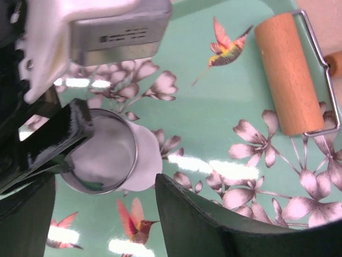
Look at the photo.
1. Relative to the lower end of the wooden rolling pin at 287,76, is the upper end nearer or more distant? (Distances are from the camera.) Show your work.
Ends: upper 272,16; lower 301,133
Axis, lower to upper (right, down, forward): x=-0.19, y=-0.98, z=0.08
Result: More distant
